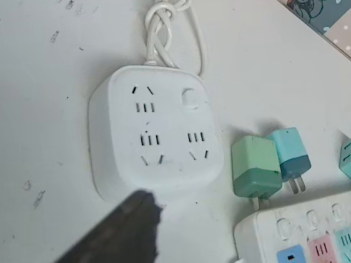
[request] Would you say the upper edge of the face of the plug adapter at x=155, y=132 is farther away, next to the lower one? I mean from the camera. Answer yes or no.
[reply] yes
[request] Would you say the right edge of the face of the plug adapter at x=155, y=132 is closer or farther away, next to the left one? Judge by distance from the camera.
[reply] farther away
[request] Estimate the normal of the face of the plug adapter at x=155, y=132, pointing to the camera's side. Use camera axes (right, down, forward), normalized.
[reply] x=0.55, y=-0.41, z=-0.73
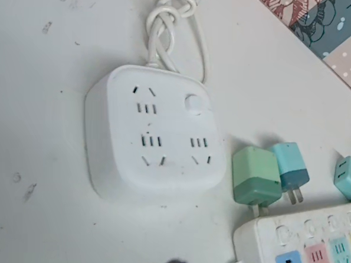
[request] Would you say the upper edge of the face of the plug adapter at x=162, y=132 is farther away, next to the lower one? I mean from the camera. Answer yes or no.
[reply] yes
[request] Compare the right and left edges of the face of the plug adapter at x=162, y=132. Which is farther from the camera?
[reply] right
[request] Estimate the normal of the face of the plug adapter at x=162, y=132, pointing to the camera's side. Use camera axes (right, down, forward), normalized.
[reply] x=0.58, y=-0.40, z=-0.71
